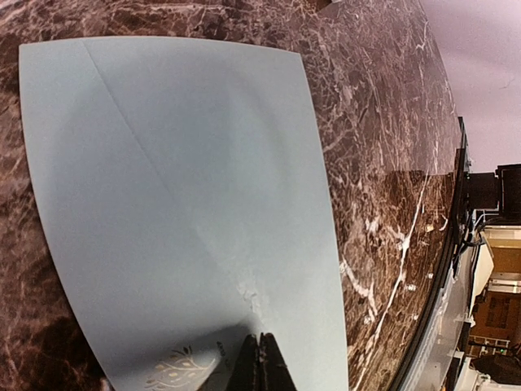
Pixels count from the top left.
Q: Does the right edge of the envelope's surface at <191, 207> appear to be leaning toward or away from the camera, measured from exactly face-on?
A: away from the camera
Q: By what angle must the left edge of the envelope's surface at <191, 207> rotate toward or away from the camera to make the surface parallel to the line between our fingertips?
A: turn it 40 degrees away from the camera
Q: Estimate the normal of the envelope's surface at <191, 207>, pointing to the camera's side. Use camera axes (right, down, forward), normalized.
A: (0.65, -0.02, -0.76)
